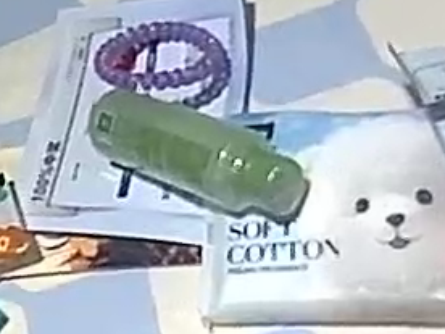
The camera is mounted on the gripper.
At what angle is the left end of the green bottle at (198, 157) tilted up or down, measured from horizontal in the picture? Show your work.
Ends: left (88, 117); right (306, 202)
Result: 21 deg up
